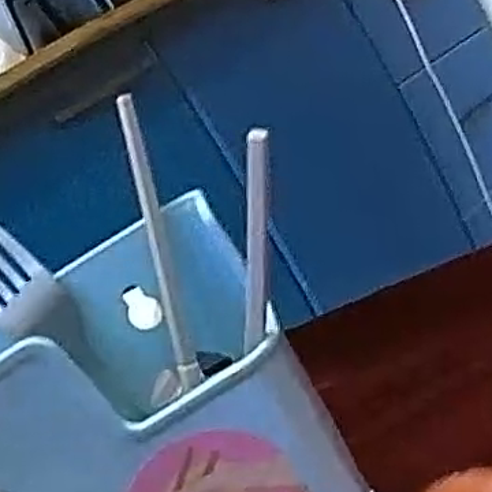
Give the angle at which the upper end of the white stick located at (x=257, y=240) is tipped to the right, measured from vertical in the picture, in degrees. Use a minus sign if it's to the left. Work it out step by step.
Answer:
Ends: upper (x=257, y=128); lower (x=255, y=353)
Result: 1
